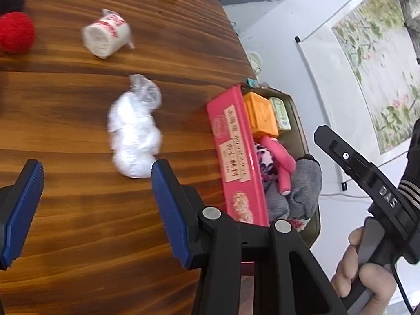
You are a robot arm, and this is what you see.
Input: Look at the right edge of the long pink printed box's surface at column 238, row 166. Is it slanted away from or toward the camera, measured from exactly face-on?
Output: toward the camera
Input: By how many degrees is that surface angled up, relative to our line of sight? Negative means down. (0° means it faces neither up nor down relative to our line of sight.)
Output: -5
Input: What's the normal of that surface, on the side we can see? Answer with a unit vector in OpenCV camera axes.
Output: [-0.72, 0.04, -0.69]
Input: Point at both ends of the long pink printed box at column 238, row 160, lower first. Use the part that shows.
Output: column 248, row 230 and column 221, row 90
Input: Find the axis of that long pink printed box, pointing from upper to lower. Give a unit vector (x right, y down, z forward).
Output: [0.20, 0.97, -0.16]
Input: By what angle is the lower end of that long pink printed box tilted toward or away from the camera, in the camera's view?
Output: toward the camera by 7 deg
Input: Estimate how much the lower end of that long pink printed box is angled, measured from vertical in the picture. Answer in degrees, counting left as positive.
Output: -11
